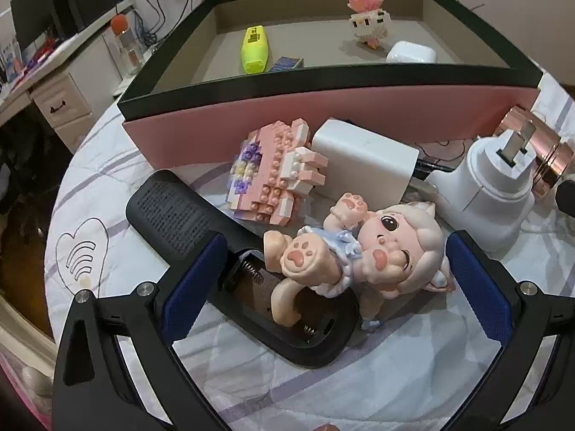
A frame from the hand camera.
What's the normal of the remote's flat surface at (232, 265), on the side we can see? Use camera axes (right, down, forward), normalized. x=-0.17, y=-0.47, z=-0.87
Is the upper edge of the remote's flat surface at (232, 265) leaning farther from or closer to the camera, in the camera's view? farther
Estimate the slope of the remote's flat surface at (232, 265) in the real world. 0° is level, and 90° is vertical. 2 deg
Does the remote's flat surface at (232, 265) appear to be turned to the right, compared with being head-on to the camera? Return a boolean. false
